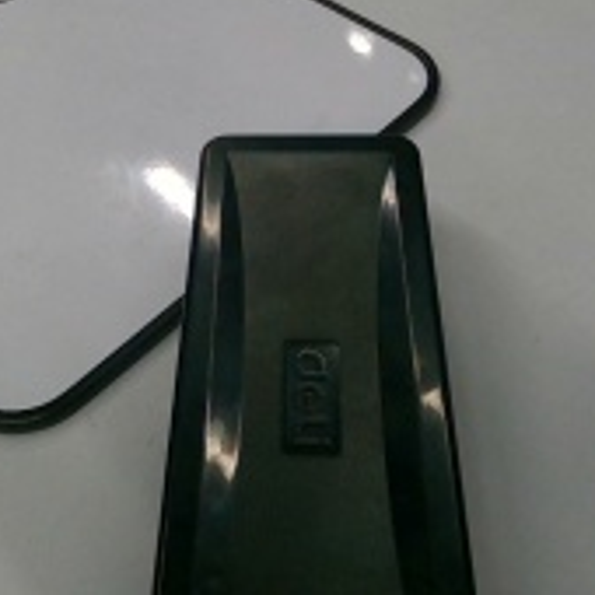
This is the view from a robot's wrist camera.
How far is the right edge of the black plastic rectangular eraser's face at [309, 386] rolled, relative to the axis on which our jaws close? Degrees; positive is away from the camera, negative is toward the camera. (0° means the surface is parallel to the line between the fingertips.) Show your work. Normal (right, down, forward): (0.00, -0.51, -0.86)
Line between the fingertips: (0.99, 0.00, 0.12)
Result: -6
